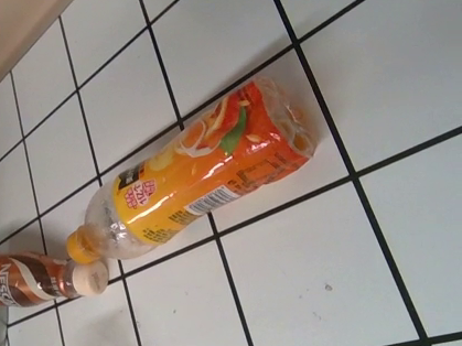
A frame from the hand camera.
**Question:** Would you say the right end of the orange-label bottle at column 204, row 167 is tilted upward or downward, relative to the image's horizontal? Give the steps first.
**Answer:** Ends: right column 297, row 110; left column 121, row 219
Result: up

